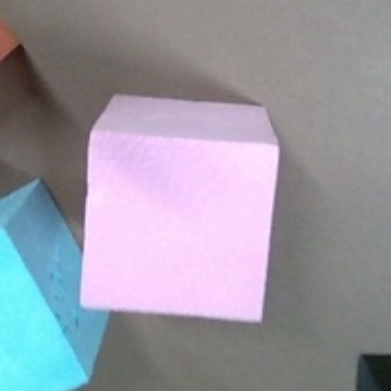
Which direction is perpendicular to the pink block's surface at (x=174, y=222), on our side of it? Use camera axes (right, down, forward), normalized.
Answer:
(0.00, 0.30, -0.96)
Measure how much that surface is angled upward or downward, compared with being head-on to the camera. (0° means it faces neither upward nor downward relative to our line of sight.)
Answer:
downward by 19°
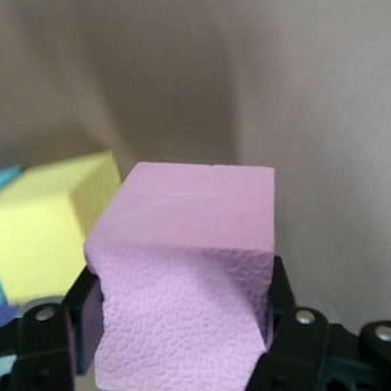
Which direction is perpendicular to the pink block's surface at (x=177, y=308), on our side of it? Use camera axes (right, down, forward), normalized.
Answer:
(-0.13, 0.42, -0.90)
